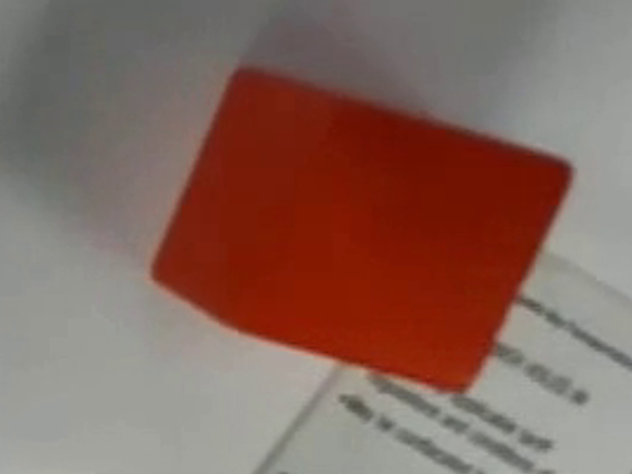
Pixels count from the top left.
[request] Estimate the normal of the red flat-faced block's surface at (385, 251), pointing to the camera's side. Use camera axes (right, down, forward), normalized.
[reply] x=0.34, y=0.26, z=-0.90
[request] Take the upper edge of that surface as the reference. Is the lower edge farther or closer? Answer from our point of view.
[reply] farther
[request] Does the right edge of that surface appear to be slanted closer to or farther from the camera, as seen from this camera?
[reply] farther
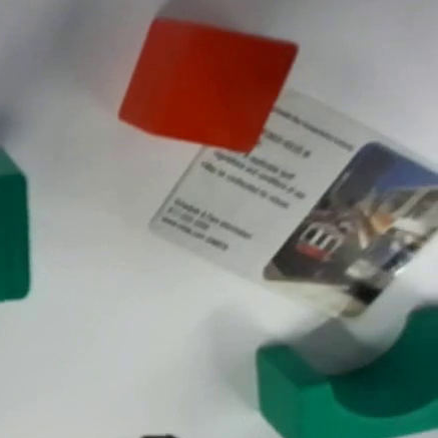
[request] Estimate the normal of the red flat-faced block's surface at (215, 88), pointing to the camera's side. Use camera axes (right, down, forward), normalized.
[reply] x=0.33, y=0.36, z=-0.87
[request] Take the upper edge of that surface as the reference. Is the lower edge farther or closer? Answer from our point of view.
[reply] farther
